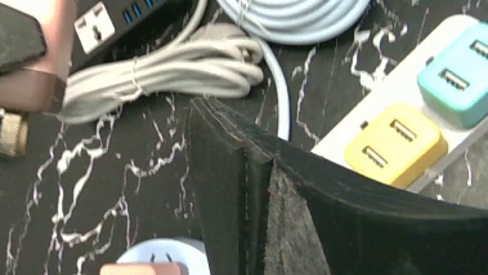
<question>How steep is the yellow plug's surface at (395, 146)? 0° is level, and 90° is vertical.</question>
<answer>1°.</answer>
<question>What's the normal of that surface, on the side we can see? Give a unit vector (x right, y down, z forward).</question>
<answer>(-0.36, -0.16, -0.92)</answer>
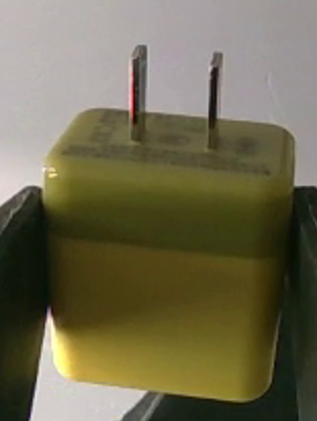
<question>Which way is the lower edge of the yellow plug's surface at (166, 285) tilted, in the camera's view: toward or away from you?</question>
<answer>Away.</answer>
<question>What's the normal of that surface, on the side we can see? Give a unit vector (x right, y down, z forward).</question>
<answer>(-0.19, 0.50, -0.85)</answer>
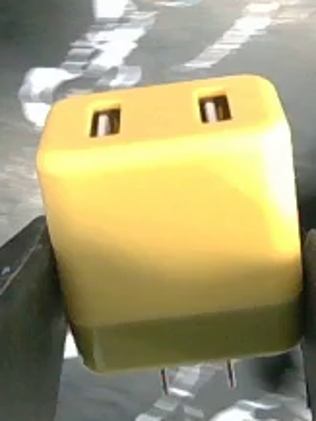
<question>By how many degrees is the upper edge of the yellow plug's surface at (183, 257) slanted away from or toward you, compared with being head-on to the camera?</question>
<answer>Toward by 34°.</answer>
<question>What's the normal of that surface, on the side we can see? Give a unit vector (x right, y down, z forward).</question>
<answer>(-0.02, 0.51, -0.86)</answer>
